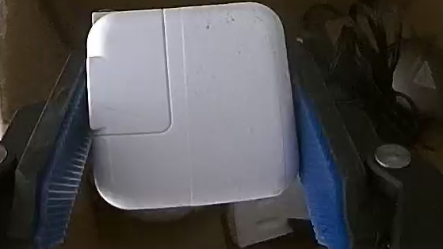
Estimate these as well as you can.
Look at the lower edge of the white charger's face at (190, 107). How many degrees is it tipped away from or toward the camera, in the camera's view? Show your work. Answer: Normal (right, down, forward): [0.07, -0.02, -1.00]
Result: 3 deg toward the camera
